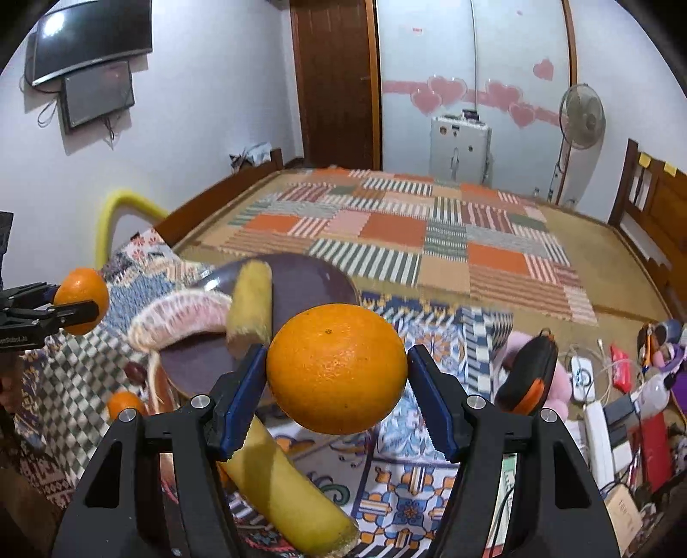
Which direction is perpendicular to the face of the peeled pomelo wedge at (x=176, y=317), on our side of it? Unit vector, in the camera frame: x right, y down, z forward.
(0.35, -0.56, -0.75)
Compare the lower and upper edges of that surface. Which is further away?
the upper edge
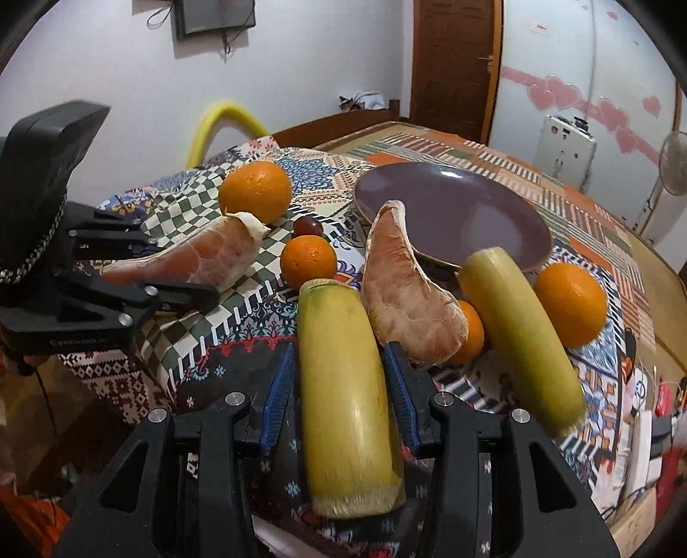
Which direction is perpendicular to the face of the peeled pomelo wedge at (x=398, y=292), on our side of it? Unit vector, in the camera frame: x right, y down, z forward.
(-0.68, -0.34, -0.65)
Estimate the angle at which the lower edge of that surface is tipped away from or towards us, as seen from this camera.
towards us by 21 deg
